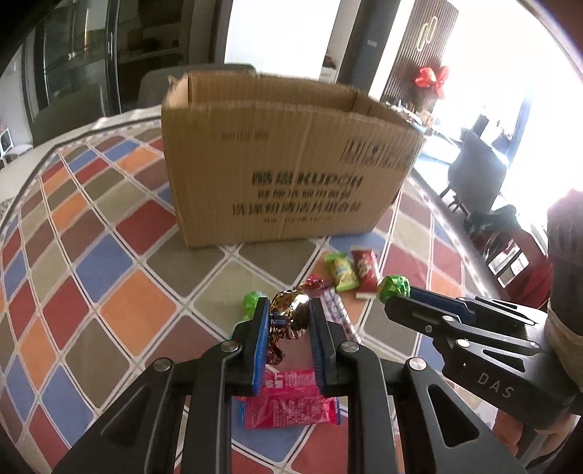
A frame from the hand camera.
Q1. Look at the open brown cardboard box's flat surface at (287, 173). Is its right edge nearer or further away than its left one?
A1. further away

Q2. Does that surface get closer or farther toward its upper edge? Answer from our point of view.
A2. closer

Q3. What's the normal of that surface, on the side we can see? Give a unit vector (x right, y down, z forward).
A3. (0.24, 0.79, -0.57)

